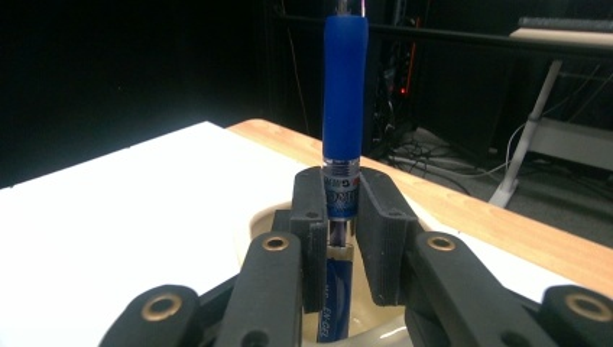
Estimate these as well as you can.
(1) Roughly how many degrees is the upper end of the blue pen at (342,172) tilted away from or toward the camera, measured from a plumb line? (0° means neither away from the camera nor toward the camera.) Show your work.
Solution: Ends: upper (346,0); lower (338,343)
Axis, lower to upper (right, down, forward): [-0.02, -0.93, -0.36]
Up: [0.06, -0.86, -0.51]
Result: 9 degrees away from the camera.
